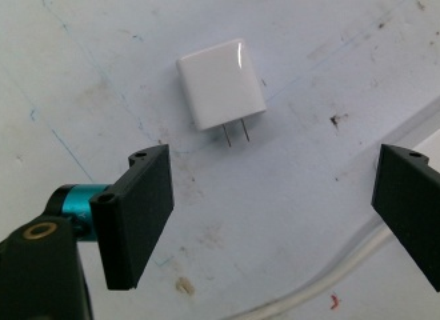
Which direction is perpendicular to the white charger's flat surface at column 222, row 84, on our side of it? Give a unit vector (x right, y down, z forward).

[-0.06, 0.03, -1.00]

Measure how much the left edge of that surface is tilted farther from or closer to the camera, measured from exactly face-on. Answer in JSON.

{"direction": "farther", "degrees": 3}

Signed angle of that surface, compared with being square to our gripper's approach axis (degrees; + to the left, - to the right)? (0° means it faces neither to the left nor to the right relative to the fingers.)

-2

